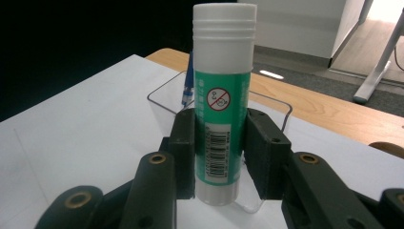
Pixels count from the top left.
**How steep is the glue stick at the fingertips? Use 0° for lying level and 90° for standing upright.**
68°

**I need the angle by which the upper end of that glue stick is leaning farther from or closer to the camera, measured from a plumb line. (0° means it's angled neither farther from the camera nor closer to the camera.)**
20° farther

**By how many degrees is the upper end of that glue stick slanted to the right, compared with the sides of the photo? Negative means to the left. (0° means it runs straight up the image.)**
2

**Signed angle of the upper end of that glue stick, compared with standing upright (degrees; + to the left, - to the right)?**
-9

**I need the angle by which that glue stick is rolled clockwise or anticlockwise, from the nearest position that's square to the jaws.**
0°

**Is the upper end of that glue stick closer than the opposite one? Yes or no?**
Yes

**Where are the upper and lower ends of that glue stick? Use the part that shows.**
(223, 3) and (215, 204)

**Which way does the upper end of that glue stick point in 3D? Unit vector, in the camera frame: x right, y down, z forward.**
[0.01, -0.93, -0.37]

